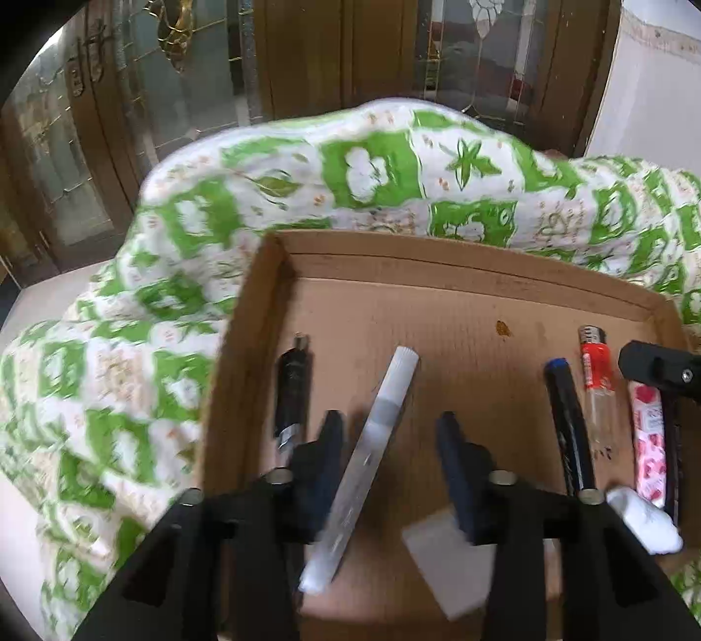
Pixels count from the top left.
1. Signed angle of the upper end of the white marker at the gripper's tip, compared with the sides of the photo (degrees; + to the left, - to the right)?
-22
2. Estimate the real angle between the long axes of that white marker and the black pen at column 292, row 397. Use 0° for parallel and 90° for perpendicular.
20 degrees
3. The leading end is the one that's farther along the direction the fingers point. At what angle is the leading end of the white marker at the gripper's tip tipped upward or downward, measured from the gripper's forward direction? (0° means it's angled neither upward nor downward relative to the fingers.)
46 degrees up
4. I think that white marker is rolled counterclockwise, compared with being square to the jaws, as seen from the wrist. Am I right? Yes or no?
no
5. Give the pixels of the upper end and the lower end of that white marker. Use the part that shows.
column 410, row 348 and column 309, row 597
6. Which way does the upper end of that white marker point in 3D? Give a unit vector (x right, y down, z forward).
x=0.40, y=-0.80, z=0.45
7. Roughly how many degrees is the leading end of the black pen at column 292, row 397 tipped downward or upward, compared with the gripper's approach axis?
47 degrees up
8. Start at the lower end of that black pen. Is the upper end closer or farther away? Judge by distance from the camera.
farther away
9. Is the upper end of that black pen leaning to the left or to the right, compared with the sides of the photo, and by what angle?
6 degrees right
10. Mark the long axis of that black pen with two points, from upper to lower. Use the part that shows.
column 300, row 334 and column 286, row 460
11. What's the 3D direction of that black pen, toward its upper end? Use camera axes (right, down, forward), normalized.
x=0.06, y=-0.86, z=0.51
